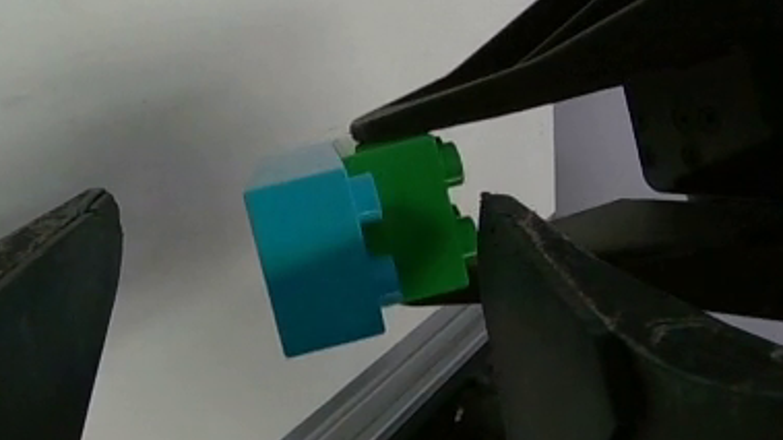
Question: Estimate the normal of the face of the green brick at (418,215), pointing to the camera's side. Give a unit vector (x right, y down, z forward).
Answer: (0.15, 0.21, -0.97)

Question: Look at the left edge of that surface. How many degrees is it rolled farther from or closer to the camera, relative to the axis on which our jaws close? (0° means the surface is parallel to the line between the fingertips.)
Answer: 5 degrees closer

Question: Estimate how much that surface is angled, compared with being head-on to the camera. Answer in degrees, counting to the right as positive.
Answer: 11

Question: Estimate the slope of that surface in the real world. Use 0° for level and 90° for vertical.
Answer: 50 degrees

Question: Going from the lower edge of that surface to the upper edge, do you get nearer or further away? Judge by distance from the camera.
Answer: nearer

